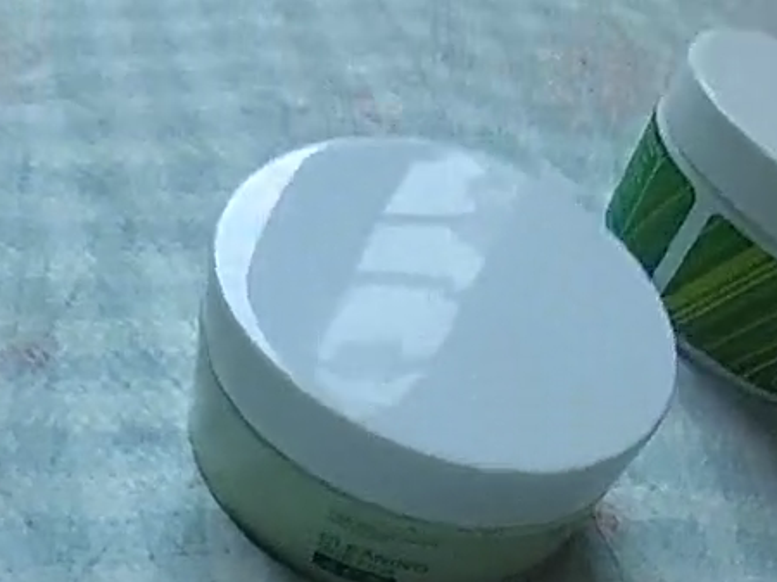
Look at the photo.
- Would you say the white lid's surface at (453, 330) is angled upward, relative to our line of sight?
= yep
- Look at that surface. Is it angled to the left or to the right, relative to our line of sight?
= right
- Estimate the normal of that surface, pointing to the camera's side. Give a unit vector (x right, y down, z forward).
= [0.22, -0.66, -0.71]
